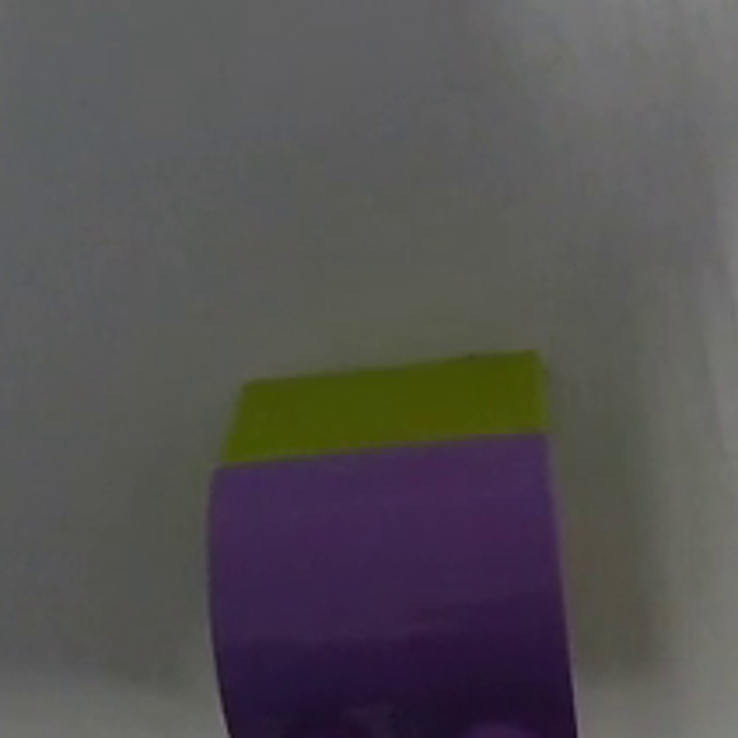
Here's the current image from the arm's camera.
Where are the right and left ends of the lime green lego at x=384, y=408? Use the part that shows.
x=545, y=388 and x=220, y=429

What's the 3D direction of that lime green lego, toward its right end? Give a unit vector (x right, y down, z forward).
(0.99, -0.13, -0.04)

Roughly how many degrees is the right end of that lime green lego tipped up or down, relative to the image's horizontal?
7 deg up.

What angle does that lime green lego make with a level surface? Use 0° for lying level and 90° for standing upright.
4 deg.

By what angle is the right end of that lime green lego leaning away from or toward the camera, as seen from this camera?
2 deg toward.

